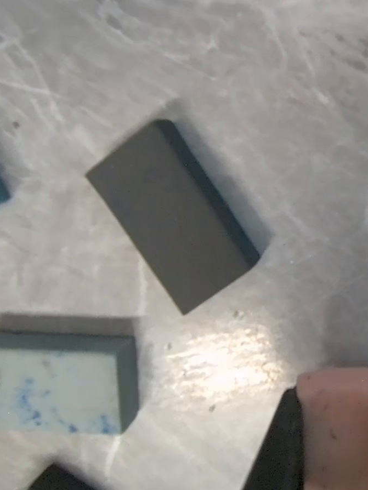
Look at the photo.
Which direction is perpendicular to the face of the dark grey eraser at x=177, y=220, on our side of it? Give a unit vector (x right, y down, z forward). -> x=-0.44, y=0.26, z=-0.86
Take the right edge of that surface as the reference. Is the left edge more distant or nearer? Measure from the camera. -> more distant
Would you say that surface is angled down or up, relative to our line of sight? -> down
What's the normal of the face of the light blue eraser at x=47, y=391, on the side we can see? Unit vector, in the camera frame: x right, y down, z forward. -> x=-0.41, y=0.25, z=-0.88
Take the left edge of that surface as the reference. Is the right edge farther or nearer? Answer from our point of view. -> nearer
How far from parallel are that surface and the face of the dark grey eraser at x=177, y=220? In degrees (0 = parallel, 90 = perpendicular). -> 2°
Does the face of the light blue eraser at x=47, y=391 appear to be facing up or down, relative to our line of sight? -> down
